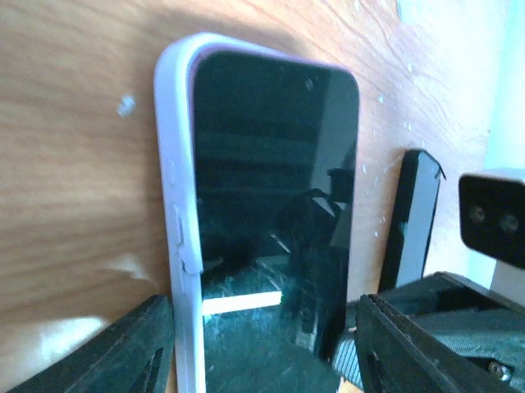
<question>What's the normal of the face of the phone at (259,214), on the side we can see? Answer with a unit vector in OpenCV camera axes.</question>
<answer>[0.64, 0.16, -0.75]</answer>
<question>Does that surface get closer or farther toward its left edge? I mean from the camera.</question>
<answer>closer</answer>
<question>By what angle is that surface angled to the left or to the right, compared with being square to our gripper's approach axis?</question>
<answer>41° right</answer>
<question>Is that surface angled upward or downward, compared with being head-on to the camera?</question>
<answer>down</answer>
